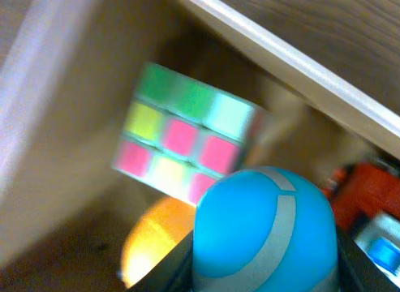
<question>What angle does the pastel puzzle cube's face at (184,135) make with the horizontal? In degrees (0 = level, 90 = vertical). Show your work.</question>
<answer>Normal (right, down, forward): [-0.35, 0.07, -0.93]
Up: [-0.37, 0.06, -0.93]
Result: 1°</answer>
